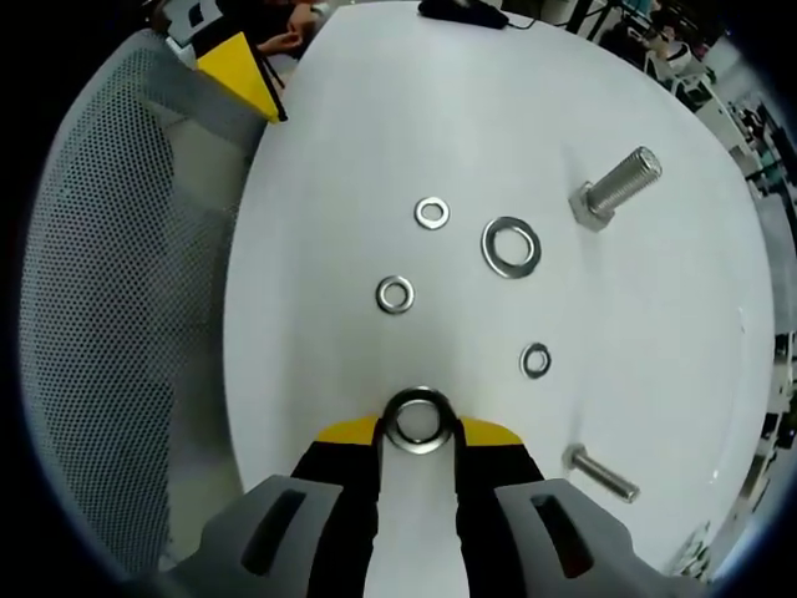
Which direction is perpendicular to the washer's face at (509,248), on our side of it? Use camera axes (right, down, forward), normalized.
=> (-0.04, -0.14, -0.99)
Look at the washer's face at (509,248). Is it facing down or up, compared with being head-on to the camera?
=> up
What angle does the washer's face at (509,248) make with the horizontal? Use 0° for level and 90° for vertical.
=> 0 degrees
